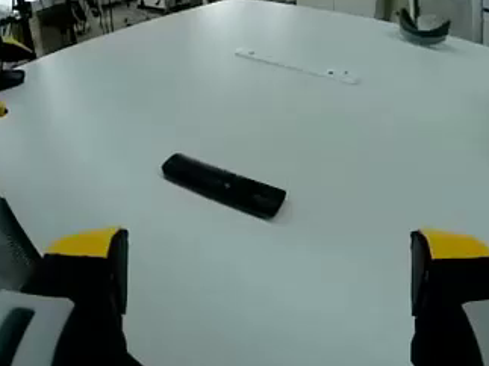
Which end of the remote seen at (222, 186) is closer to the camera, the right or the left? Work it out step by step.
Ends: left (163, 162); right (282, 208)
Axis, right to left (right, down, forward): (-0.88, -0.32, 0.36)
Result: right
